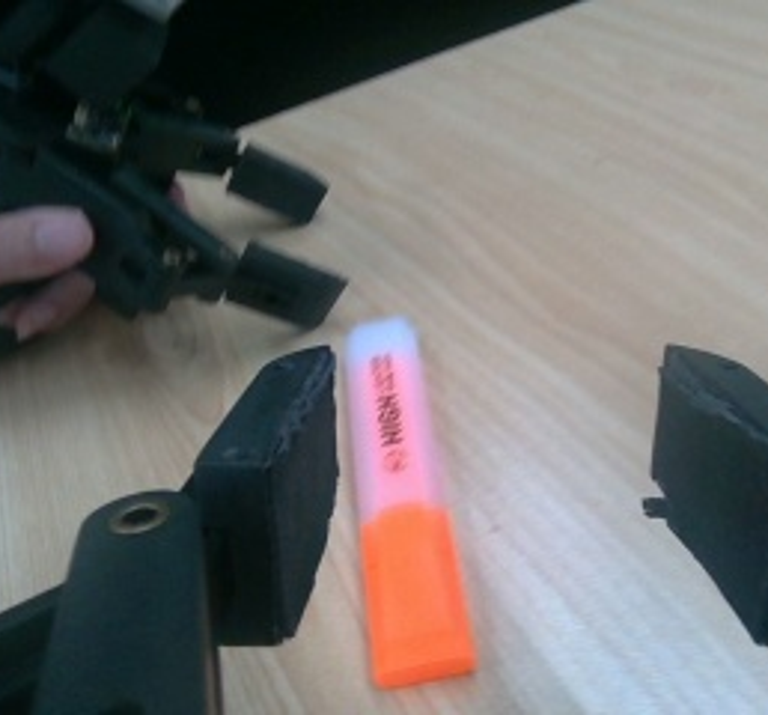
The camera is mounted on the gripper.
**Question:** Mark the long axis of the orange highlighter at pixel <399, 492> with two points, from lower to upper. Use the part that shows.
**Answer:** <425, 681> and <376, 321>

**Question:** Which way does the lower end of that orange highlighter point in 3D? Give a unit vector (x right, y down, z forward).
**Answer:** (0.10, 0.73, -0.67)

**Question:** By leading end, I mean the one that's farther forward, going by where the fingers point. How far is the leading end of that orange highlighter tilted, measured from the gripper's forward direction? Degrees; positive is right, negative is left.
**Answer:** -11

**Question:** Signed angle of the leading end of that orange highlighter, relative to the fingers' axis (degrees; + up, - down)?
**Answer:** 30

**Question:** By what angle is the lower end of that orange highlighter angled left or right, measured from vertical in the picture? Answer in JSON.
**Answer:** {"direction": "right", "degrees": 8}

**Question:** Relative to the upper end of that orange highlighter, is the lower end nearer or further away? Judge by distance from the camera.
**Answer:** nearer

